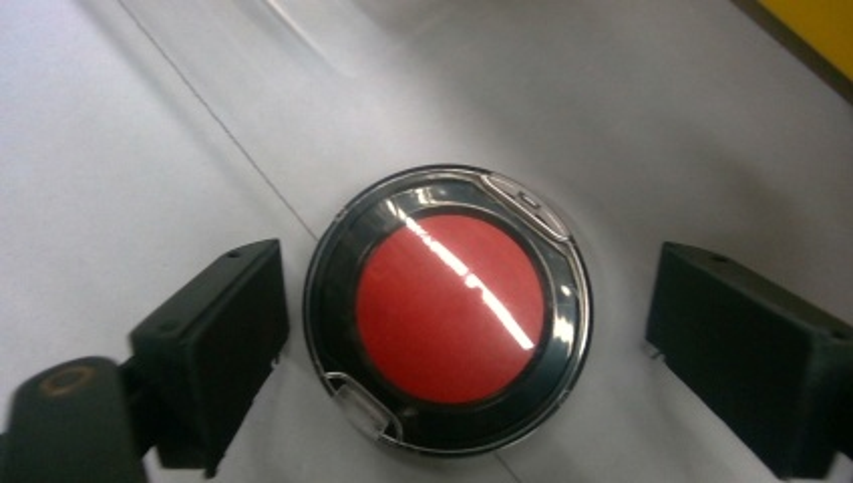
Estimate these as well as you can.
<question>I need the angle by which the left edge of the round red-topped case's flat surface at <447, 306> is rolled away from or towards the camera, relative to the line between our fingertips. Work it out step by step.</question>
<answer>Normal (right, down, forward): [0.00, -0.19, -0.98]
Line between the fingertips: [1.00, 0.01, 0.01]
Result: 0°</answer>
